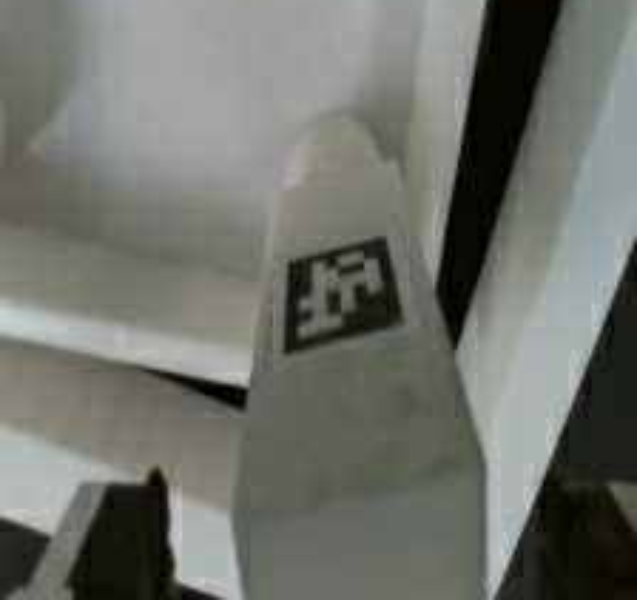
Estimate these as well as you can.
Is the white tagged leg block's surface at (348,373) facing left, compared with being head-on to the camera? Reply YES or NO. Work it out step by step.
Normal (right, down, forward): x=-0.15, y=-0.87, z=-0.46
Result: YES
